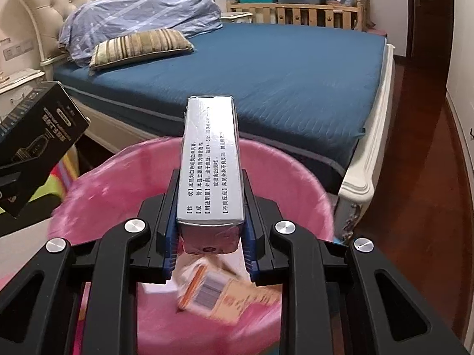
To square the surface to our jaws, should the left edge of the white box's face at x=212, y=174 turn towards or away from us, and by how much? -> Turn it towards us by 5°.
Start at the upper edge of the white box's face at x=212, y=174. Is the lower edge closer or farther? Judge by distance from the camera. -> Closer.
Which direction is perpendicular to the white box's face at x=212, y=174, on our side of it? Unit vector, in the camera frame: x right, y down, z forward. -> (0.00, -0.60, -0.80)
